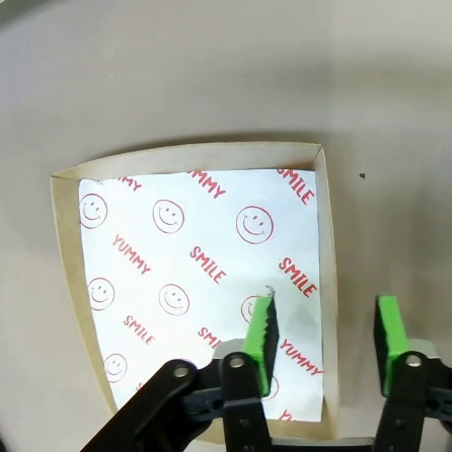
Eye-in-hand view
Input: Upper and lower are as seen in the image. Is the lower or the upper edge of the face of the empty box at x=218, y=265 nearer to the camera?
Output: The upper edge.
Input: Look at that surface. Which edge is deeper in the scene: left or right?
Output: The left edge.
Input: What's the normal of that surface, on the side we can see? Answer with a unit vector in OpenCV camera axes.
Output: [-0.34, 0.22, -0.91]
